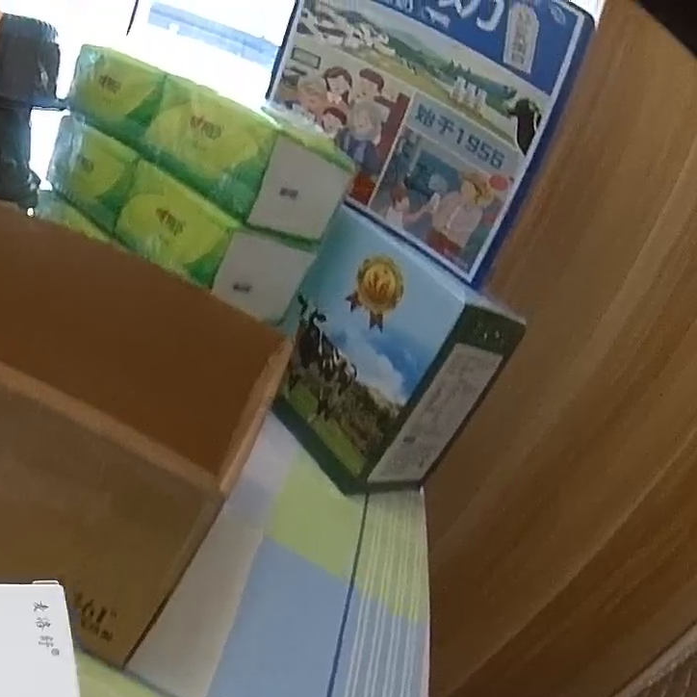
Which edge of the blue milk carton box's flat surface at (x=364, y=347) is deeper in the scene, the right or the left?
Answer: left
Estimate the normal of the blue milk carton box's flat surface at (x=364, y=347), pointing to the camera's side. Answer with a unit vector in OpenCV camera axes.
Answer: [-0.57, -0.04, -0.82]
